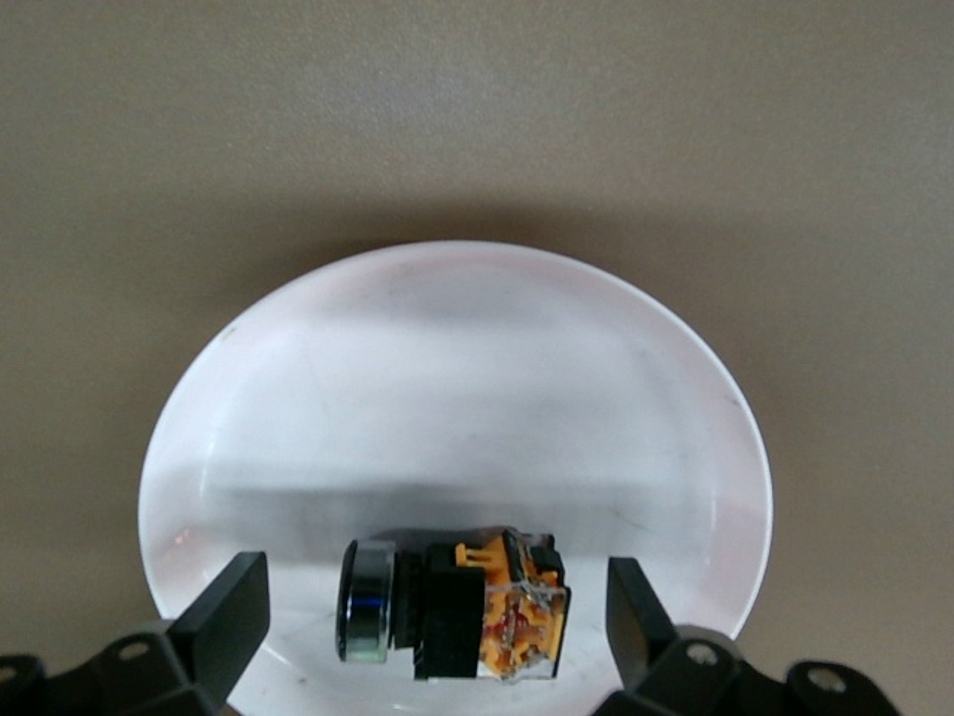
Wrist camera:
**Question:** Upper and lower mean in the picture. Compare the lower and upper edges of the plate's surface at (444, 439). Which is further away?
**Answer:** Lower.

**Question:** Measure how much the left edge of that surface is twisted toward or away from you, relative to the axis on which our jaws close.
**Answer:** Toward by 2°.

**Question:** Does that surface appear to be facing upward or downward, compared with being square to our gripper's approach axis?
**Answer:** Down.

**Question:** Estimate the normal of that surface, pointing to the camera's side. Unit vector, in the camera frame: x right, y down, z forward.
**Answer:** [0.04, 0.31, -0.95]

